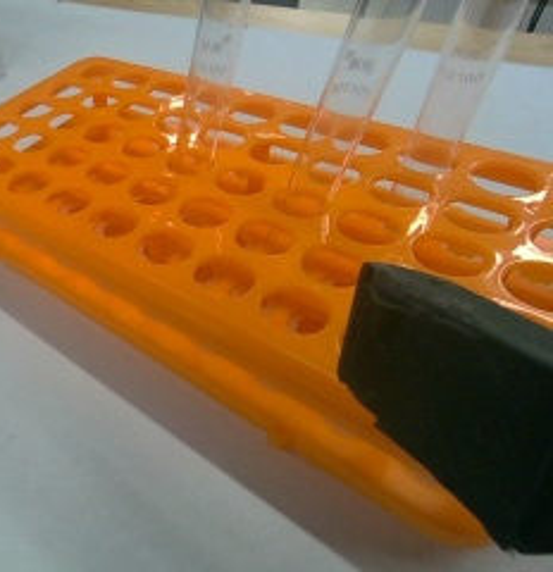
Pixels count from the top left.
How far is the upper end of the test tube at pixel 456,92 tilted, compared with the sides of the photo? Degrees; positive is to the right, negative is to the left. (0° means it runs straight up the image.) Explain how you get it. Ends: upper 498,0; lower 421,171
Result: 24
